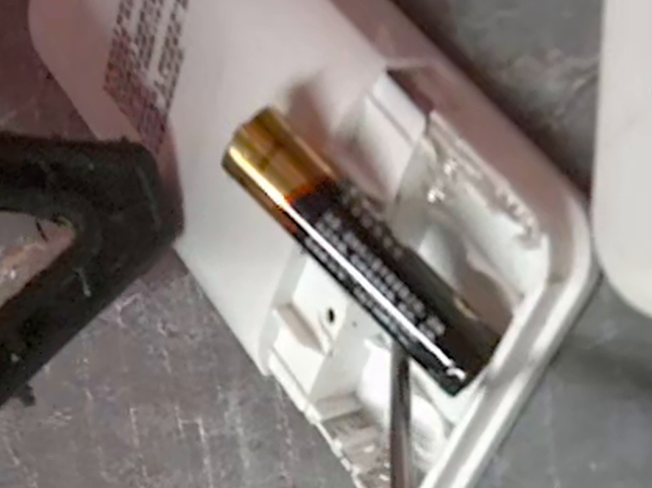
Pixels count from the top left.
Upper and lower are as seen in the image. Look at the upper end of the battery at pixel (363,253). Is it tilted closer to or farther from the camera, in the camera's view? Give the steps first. Ends: upper (240,127); lower (480,372)
Axis, lower to upper (right, down, forward): (-0.68, -0.64, 0.36)
Result: Farther from the camera.
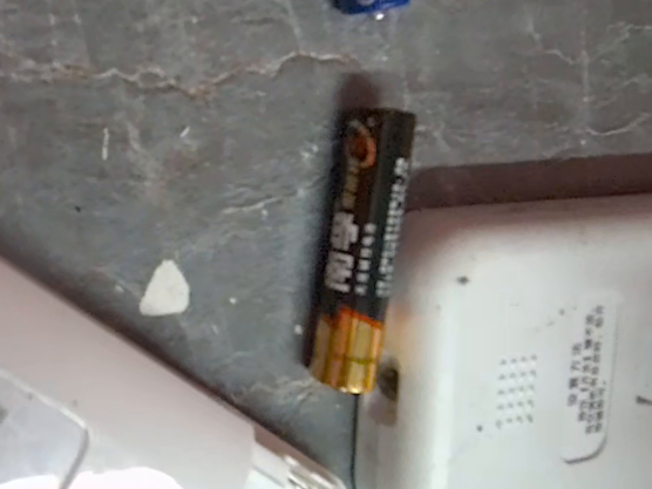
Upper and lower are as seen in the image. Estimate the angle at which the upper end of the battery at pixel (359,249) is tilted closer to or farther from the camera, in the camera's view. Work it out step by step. Ends: upper (382,108); lower (336,389)
Axis, lower to upper (right, down, forward): (0.16, -0.98, -0.12)
Result: Closer to the camera by 7°.
